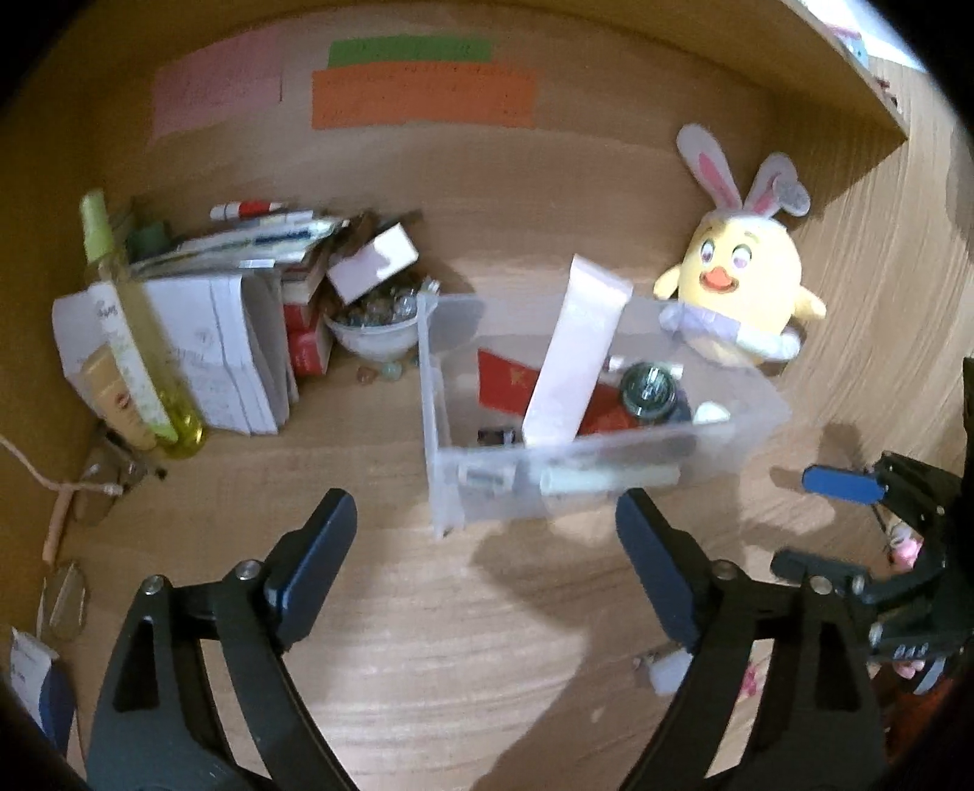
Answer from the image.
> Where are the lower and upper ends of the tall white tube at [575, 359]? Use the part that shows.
[541, 452] and [606, 265]
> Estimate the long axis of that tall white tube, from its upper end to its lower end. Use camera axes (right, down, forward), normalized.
x=-0.14, y=0.74, z=0.66
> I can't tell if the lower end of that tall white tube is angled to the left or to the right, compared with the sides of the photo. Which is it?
left
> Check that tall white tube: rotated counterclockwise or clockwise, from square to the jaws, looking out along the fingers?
CW
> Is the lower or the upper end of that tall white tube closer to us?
the upper end
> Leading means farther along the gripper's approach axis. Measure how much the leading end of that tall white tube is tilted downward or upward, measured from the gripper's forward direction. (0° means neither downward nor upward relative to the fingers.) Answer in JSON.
{"direction": "down", "degrees": 64}
